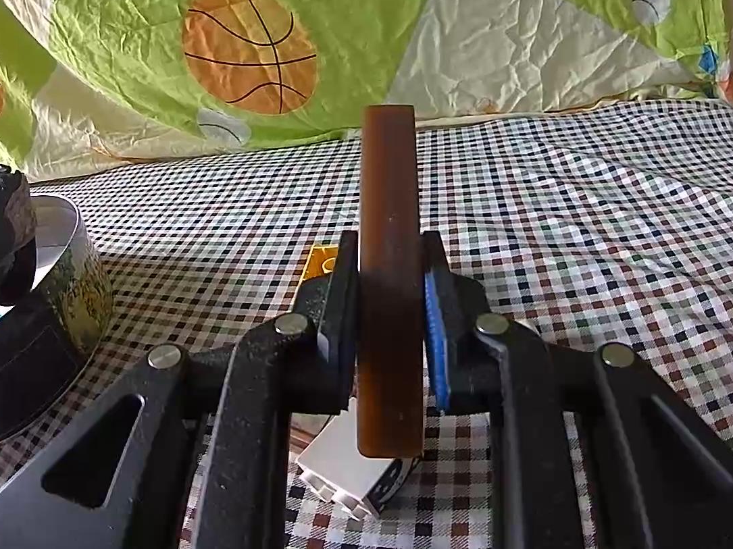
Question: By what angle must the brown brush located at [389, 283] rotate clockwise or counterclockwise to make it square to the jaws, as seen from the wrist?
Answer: Turn it 1° clockwise

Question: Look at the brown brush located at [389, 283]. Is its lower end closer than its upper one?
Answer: Yes

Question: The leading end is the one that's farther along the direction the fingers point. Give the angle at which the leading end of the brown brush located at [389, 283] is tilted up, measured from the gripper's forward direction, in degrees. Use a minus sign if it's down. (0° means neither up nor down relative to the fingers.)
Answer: 46

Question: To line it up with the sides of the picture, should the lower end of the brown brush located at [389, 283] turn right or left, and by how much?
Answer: Turn it 1° left

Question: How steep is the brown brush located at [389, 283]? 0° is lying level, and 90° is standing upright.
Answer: 39°

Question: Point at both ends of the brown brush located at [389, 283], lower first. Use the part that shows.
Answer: [390, 457] and [387, 105]

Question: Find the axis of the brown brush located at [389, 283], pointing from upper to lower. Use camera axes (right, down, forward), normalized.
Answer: x=-0.01, y=0.98, z=-0.18

